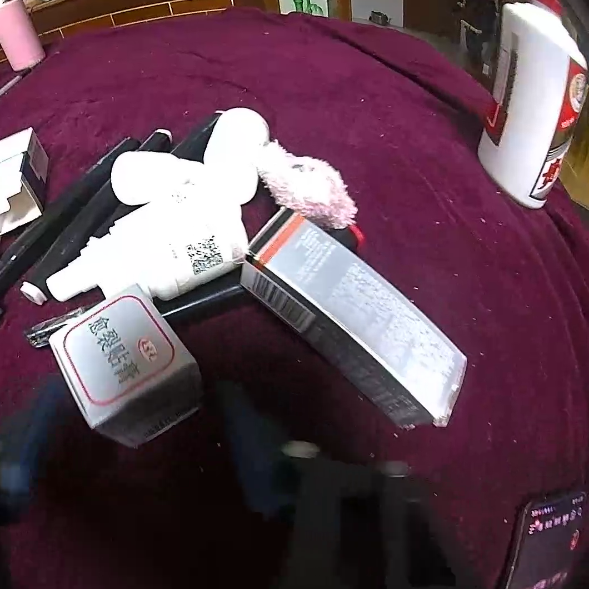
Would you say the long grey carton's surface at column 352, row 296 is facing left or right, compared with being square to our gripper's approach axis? left
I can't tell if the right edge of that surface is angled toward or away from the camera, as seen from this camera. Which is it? away from the camera
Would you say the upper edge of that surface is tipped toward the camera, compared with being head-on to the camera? no
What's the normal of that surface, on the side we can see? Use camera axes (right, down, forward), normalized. x=0.20, y=-0.36, z=-0.91
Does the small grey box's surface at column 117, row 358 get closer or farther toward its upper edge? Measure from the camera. farther
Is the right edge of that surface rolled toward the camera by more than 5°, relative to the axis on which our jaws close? yes
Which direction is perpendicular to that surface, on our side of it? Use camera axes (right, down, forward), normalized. x=0.14, y=-0.51, z=-0.85
